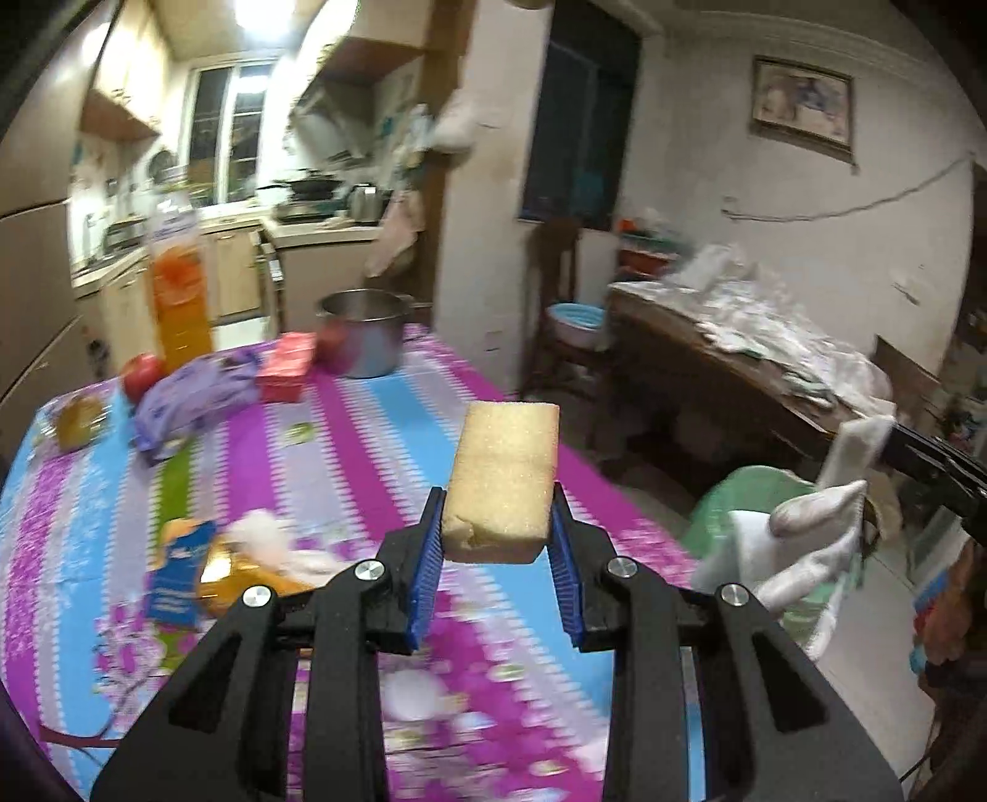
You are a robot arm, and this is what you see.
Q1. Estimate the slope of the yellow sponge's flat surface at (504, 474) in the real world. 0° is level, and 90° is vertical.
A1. 20 deg

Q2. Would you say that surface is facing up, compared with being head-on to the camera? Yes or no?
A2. yes

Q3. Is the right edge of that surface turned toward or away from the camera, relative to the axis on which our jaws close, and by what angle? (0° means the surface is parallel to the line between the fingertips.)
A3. away by 3 deg

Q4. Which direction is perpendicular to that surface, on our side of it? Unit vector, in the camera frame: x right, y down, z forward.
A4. [0.06, -0.64, -0.77]

